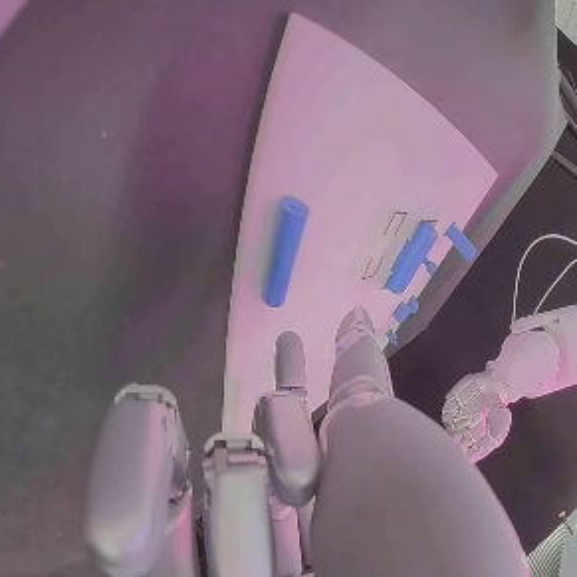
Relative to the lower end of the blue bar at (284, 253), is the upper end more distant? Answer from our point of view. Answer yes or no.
No
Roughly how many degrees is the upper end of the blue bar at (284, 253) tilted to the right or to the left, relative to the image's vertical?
14° to the right
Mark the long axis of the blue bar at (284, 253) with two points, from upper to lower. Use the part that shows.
(297, 199) and (271, 306)
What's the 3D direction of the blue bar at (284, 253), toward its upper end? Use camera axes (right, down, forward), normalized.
(0.24, -0.76, -0.60)
